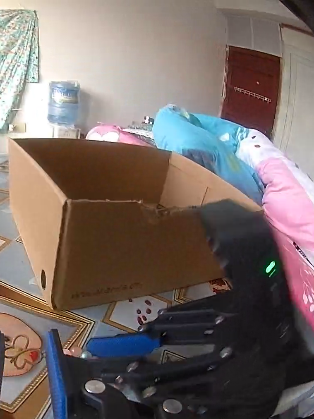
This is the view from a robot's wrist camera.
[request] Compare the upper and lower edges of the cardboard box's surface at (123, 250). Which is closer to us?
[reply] the upper edge
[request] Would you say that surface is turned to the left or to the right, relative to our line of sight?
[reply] to the right
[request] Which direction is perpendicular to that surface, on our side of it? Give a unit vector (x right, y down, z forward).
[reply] (0.56, 0.50, -0.65)
